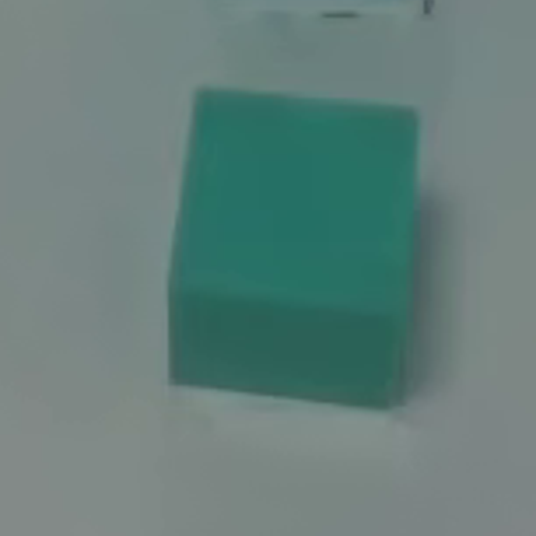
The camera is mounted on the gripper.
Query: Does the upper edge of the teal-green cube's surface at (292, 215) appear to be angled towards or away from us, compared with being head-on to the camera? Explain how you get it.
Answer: Normal (right, down, forward): [0.06, -0.41, -0.91]
Result: Away from us.
